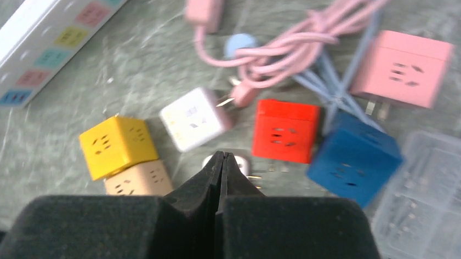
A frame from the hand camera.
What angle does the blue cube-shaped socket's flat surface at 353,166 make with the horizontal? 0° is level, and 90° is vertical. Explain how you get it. Normal (right, down, forward): (-0.38, 0.29, -0.88)
Up: (-0.20, 0.09, -0.98)
Result: 16 degrees.
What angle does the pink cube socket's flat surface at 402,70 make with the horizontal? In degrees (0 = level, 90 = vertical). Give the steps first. Normal (right, down, forward): (-0.20, 0.09, -0.98)
Up: (-0.20, 0.09, -0.98)
Result: 0 degrees.
